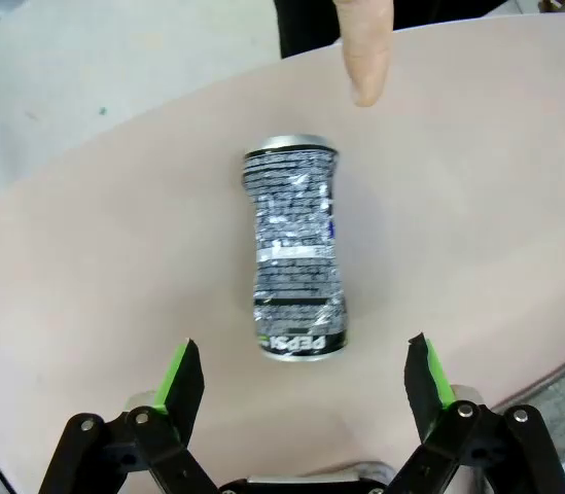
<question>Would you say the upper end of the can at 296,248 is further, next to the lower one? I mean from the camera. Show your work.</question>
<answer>Ends: upper 290,135; lower 301,361
Axis, lower to upper (right, down, forward): x=-0.06, y=-0.99, z=-0.13
Result: no</answer>
